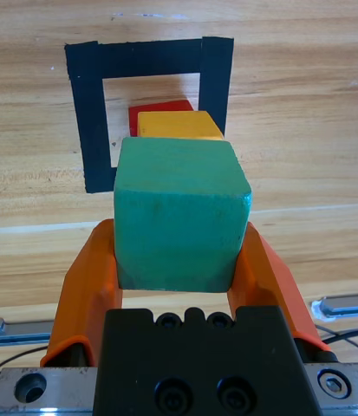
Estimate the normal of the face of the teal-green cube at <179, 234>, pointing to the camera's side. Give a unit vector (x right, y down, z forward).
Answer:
(0.03, 0.58, -0.81)
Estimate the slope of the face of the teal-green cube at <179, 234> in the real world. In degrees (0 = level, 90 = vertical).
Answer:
7 deg
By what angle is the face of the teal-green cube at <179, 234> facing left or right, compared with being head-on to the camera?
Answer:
2 deg right
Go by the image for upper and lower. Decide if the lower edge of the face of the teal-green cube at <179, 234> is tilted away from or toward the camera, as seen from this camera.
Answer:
away from the camera
